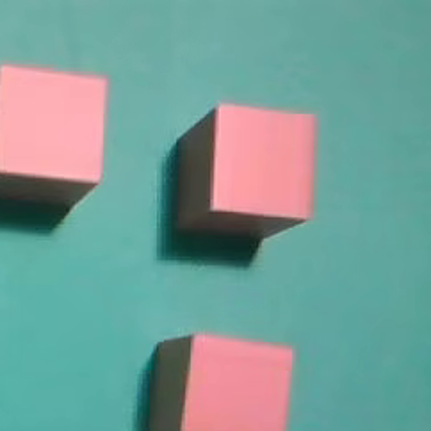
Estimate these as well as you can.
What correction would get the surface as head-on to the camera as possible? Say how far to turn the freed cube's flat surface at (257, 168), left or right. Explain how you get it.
Normal (right, down, forward): (0.37, -0.14, -0.92)
Result: Turn it left by 25 degrees.
